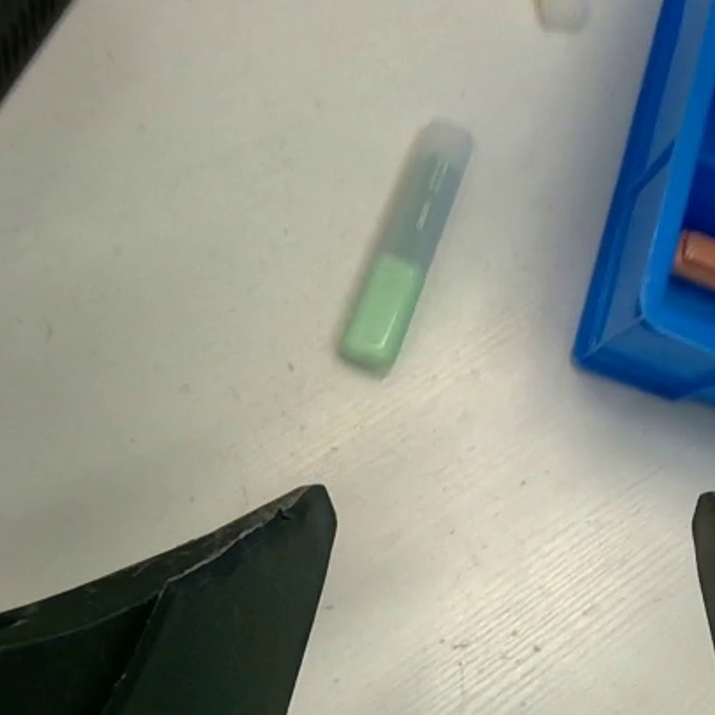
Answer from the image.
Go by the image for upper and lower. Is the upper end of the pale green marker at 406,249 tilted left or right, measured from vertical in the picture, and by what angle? right by 21°
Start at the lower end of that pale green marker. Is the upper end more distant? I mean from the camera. yes
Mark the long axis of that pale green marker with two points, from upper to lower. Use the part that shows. 453,125 and 362,366
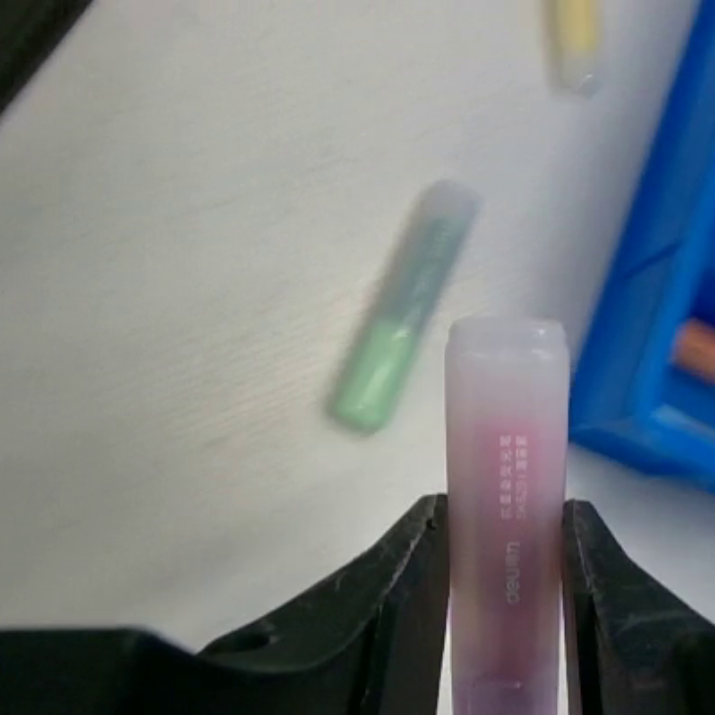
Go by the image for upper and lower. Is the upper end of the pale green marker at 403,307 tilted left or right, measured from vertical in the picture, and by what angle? right by 24°
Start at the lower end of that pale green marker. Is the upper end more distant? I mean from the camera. yes
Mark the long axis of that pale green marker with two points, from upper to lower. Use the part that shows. 458,184 and 351,427
